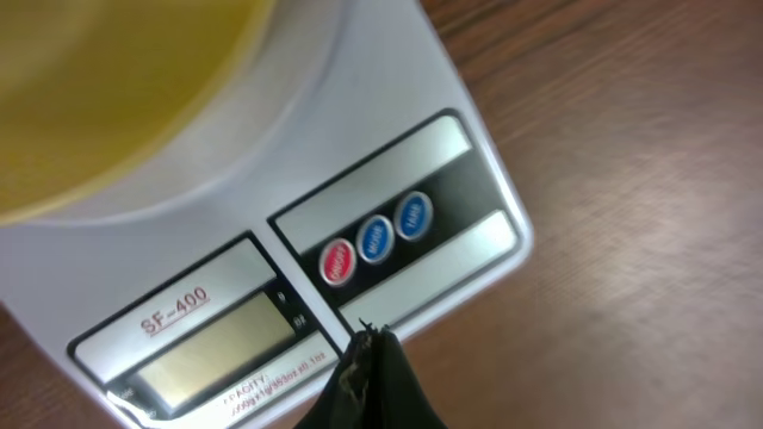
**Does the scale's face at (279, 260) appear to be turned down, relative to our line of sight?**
Yes.

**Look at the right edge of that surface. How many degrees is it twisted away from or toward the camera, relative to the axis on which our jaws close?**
9° away.

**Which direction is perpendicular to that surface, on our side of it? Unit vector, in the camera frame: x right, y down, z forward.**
x=0.16, y=0.22, z=-0.96

